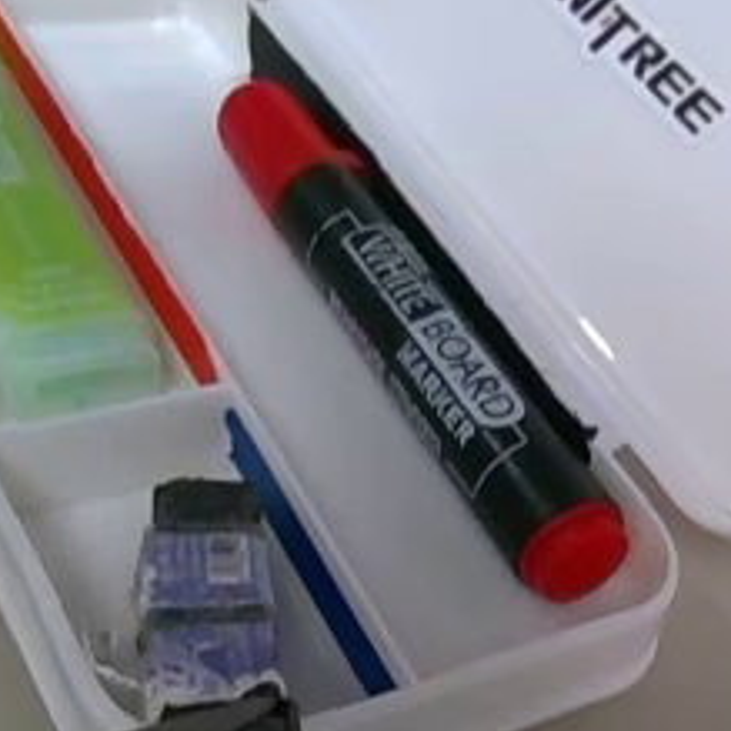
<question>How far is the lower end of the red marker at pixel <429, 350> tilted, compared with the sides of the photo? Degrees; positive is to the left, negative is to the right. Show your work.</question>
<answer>Ends: lower <602, 585>; upper <237, 89>
Result: -36</answer>
